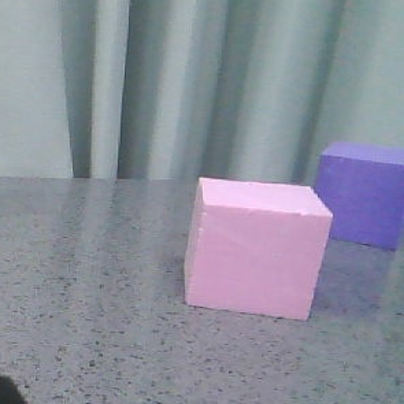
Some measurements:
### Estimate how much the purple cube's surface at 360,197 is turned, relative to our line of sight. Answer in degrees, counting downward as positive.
13

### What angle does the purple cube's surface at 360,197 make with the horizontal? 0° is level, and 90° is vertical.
90°

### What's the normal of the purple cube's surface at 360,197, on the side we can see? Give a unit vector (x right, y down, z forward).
[-0.29, 0.22, -0.93]

